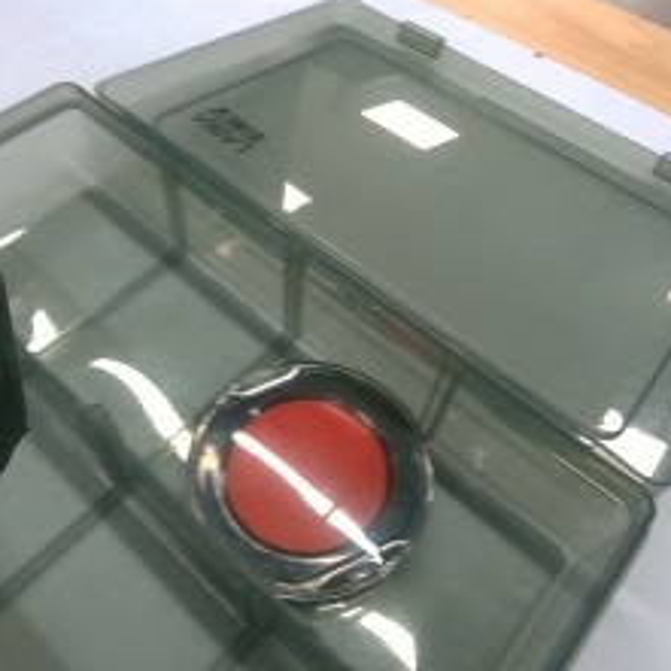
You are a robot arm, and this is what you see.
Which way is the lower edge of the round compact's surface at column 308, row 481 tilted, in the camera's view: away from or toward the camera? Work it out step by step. Normal (right, down, forward): [0.09, -0.56, -0.82]
Result: Toward
